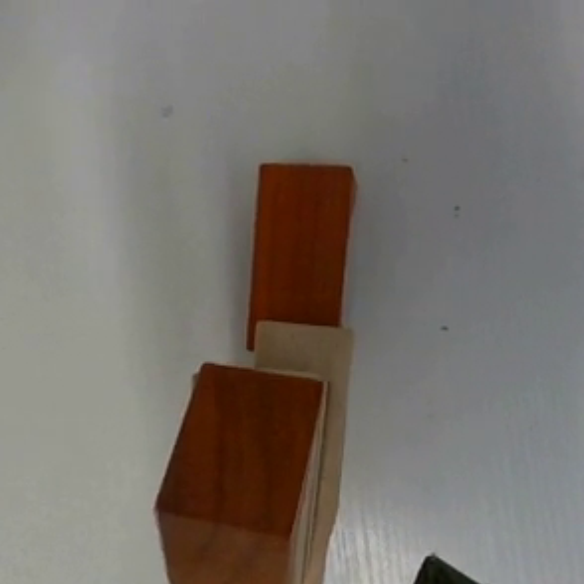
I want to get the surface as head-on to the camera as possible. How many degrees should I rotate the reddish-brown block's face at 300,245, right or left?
turn it right by 5°
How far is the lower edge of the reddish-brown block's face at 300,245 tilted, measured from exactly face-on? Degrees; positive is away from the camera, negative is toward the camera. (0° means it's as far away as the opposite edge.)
-5
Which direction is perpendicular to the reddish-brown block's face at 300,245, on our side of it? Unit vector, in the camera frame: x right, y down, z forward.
(-0.10, -0.02, -0.99)
